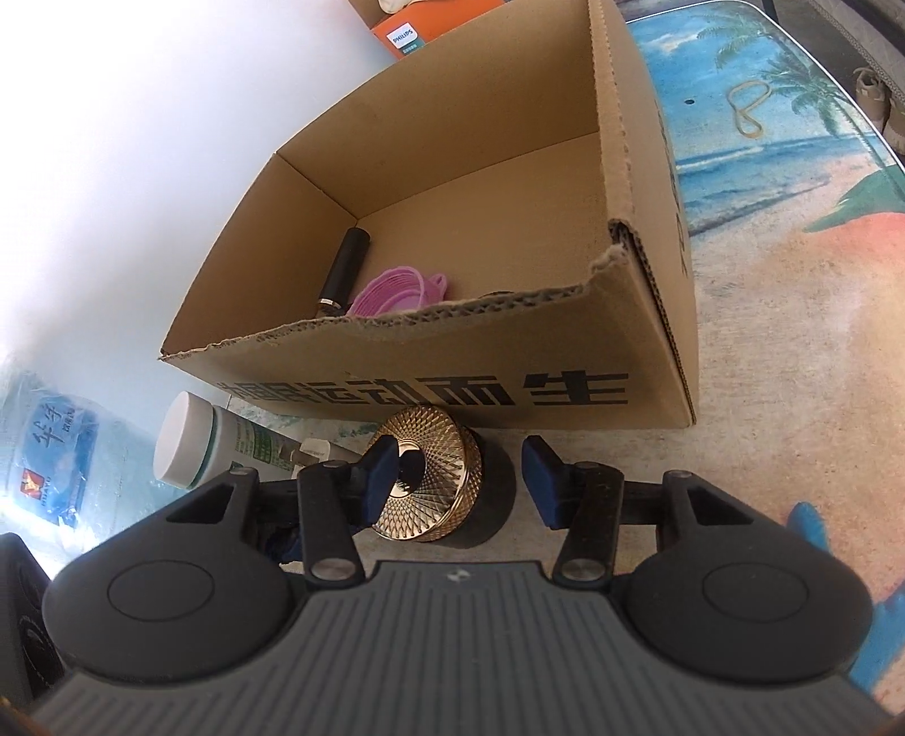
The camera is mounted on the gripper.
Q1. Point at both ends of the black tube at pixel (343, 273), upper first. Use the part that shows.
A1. (362, 229) and (326, 319)

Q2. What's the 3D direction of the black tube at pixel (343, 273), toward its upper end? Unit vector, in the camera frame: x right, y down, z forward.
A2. x=0.22, y=-0.91, z=0.34

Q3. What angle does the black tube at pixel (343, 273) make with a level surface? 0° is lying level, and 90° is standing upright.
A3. 1°

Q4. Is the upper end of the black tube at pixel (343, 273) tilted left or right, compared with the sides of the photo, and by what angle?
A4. right by 22°

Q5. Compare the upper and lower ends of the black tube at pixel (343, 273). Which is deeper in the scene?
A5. upper

